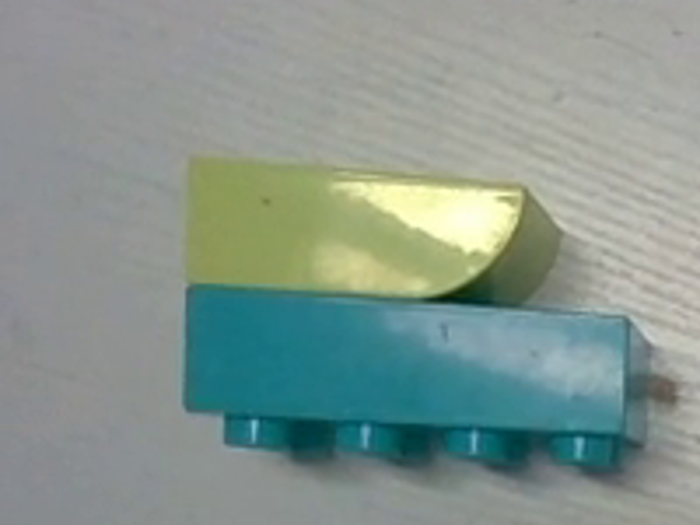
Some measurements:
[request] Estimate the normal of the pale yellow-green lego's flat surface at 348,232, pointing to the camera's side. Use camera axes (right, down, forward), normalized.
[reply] [-0.27, -0.16, -0.95]
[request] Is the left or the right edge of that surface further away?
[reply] Left.
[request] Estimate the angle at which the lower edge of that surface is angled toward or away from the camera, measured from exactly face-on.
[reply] Toward by 11 degrees.
